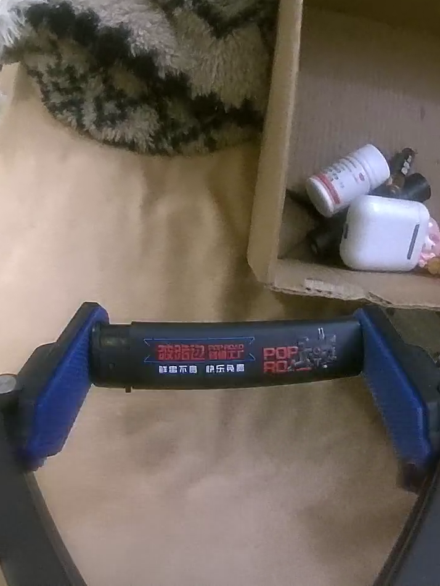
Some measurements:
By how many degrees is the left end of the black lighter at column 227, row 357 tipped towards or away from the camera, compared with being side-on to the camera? 5° towards the camera
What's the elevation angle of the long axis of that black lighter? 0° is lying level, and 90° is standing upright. 3°
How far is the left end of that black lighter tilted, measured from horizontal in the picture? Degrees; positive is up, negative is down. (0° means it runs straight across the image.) -1
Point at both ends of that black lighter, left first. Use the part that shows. column 88, row 353 and column 365, row 347
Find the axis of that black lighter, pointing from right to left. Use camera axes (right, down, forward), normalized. (-1.00, 0.01, -0.06)
